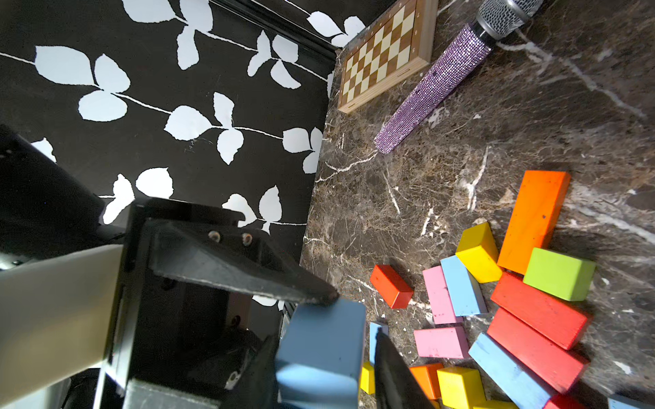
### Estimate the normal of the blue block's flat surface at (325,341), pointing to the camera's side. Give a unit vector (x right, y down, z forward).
x=0.03, y=-0.91, z=-0.41

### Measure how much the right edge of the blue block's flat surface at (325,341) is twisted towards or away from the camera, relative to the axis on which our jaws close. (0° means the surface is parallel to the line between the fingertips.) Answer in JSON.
{"direction": "away", "degrees": 1}

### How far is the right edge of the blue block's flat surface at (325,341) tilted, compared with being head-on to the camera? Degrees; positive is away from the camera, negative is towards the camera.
2

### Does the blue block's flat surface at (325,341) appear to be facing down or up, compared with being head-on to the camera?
up

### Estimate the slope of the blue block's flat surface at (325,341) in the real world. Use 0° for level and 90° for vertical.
73 degrees

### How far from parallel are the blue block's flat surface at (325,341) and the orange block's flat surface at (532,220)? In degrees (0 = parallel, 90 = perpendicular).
72 degrees

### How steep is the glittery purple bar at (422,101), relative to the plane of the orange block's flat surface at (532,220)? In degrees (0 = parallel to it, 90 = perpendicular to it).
3 degrees

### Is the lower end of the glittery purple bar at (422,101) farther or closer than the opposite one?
farther

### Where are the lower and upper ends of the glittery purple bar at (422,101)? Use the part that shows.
(378,150) and (479,37)

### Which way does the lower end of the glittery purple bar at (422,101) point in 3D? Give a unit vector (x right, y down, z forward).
x=-0.43, y=0.46, z=0.78

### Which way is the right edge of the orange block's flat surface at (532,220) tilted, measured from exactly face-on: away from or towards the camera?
towards

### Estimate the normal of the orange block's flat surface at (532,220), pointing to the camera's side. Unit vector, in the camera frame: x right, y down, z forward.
x=-0.88, y=-0.16, z=-0.45

